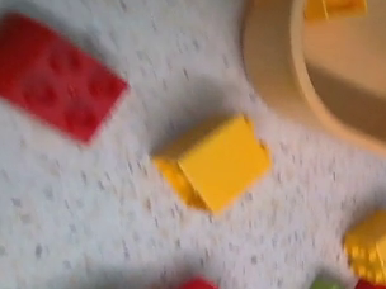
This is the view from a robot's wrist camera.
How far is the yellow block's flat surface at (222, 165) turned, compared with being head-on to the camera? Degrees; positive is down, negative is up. 5
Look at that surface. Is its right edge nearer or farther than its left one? farther
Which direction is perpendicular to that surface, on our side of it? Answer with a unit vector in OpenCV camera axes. (0.41, 0.04, -0.91)
